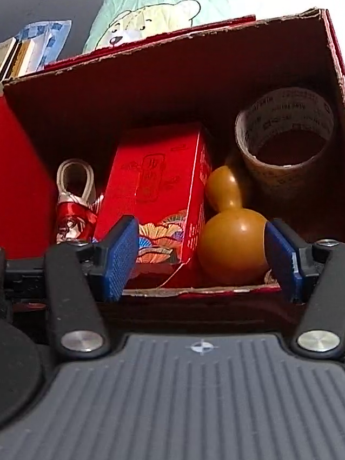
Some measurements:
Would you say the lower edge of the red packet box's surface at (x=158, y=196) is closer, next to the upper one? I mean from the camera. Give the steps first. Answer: Normal (right, down, forward): [-0.39, -0.37, -0.84]
Result: Yes
